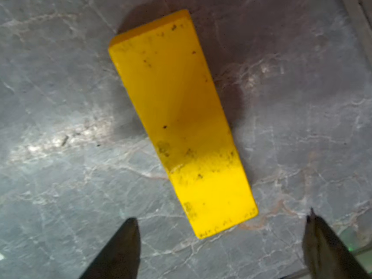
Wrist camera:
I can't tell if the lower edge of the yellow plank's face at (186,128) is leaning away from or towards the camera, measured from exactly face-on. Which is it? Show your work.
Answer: Normal (right, down, forward): x=0.05, y=0.53, z=-0.85
Result: away
